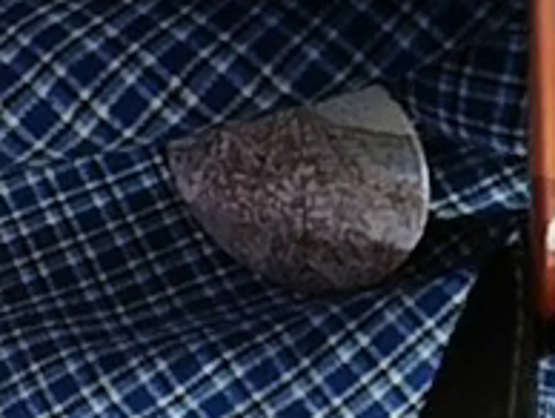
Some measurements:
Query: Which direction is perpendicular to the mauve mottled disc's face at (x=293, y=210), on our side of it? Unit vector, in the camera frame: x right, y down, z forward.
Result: (-0.39, 0.43, -0.82)
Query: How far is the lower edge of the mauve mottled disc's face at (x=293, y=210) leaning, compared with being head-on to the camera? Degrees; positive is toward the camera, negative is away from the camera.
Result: -28
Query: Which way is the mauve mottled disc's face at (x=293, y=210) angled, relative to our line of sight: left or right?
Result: left
